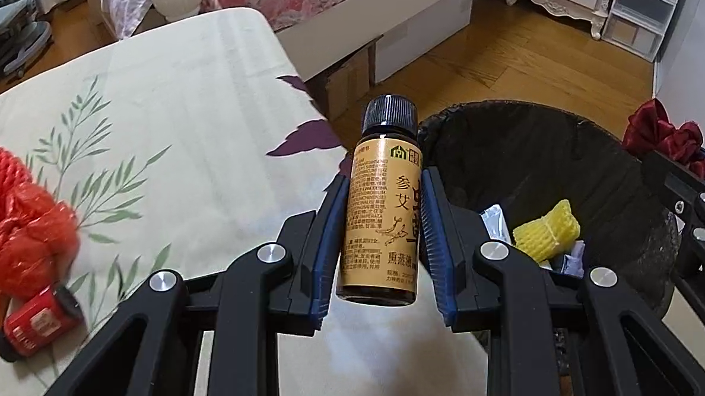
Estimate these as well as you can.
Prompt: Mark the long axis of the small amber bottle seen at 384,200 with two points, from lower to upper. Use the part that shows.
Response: 375,304 and 392,94

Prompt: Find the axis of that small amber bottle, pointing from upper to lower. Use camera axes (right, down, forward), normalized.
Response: [-0.12, 0.94, -0.33]

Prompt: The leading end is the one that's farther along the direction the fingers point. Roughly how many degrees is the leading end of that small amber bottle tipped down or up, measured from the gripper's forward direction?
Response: 39° up

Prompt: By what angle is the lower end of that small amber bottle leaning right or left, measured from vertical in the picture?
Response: 5° left

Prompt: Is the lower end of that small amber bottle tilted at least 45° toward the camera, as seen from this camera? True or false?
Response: false

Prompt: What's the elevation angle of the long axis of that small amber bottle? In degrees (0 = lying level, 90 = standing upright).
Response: 14°

